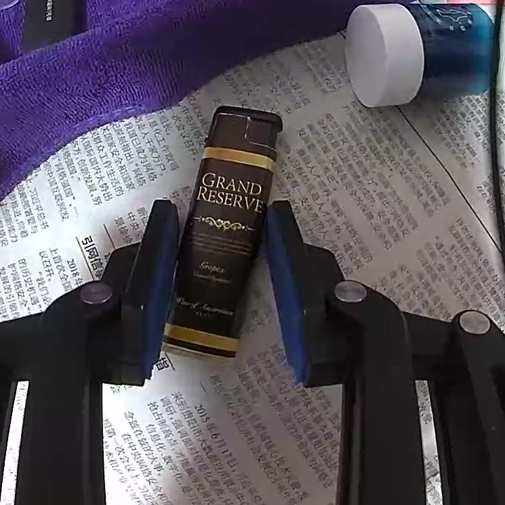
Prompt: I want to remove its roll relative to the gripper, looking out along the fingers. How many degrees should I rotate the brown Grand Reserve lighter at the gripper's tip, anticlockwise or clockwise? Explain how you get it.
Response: Ends: upper x=249, y=108; lower x=193, y=352
Axis, lower to upper (right, down, forward): [0.19, -0.97, 0.14]
Fingers: [-0.08, -0.58, 0.81]
Result: Turn it 17 degrees anticlockwise.

